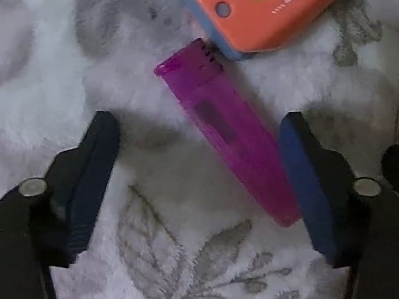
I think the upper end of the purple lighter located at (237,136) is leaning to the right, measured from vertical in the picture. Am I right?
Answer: No.
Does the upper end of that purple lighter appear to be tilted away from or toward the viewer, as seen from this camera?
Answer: Toward.
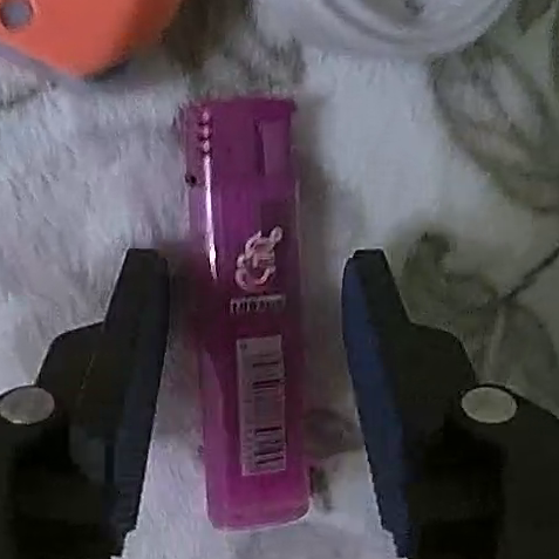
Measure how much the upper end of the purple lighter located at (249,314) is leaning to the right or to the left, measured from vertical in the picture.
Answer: Left by 3 degrees.
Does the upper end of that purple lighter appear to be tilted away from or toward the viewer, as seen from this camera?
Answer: Toward.
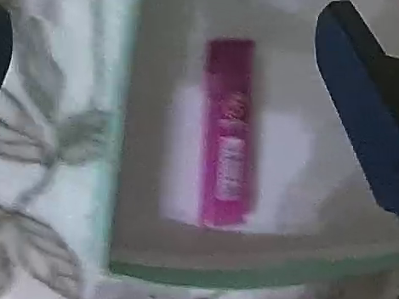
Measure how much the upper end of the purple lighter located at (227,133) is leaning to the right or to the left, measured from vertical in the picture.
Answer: 0 degrees.
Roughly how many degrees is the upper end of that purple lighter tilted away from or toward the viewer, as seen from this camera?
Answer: Toward by 3 degrees.
